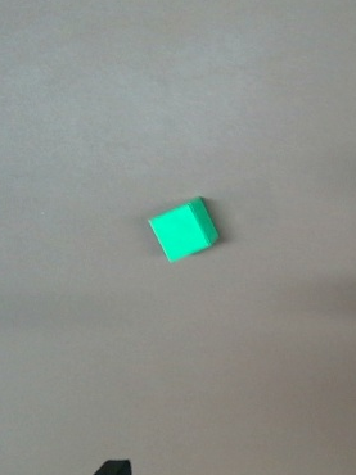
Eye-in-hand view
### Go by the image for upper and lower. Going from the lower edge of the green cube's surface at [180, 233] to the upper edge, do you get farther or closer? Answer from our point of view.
Closer

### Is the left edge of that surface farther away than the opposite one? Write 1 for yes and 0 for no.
1

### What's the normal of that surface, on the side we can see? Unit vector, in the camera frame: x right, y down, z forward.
[-0.31, 0.28, -0.91]

